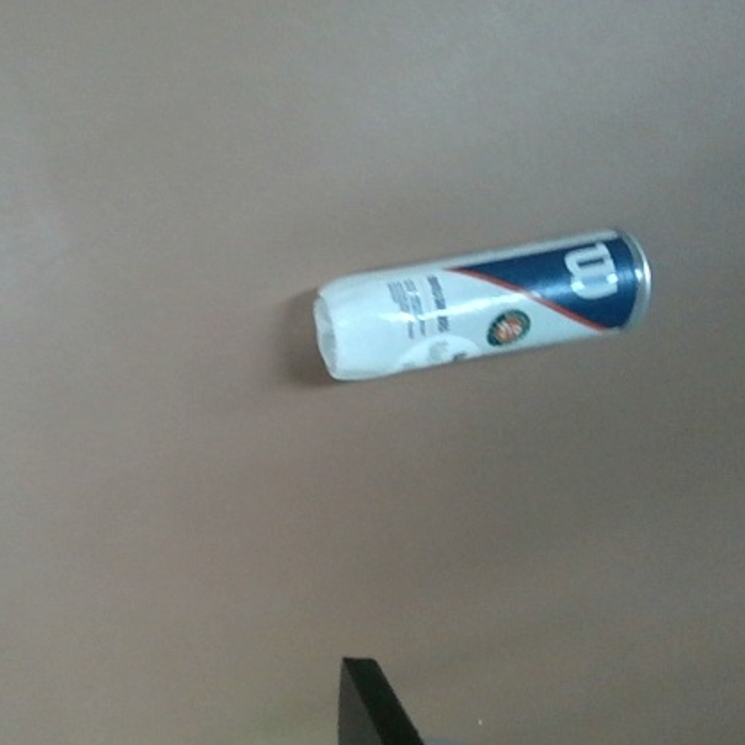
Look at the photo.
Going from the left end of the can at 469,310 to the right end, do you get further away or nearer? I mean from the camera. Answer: Further away
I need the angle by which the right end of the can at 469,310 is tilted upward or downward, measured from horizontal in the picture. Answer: Upward by 11°
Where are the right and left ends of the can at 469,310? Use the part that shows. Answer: 650,273 and 317,340
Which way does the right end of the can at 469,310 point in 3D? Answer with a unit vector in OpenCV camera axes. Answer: (0.95, -0.19, 0.24)
